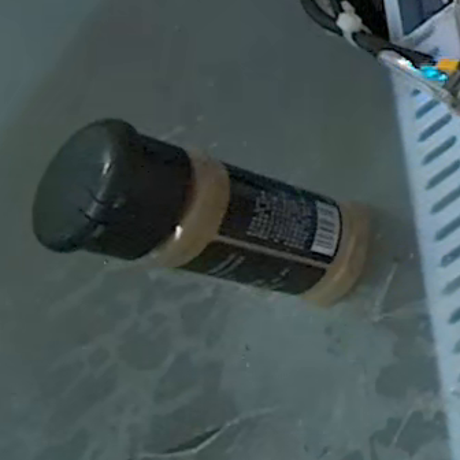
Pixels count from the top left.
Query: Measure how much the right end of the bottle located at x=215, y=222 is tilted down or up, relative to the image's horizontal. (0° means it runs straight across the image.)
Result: 16° down.
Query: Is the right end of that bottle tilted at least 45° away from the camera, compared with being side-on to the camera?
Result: No.
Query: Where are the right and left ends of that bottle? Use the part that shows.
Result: x=365, y=265 and x=44, y=173
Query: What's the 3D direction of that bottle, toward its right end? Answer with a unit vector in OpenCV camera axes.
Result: x=0.79, y=0.29, z=0.55
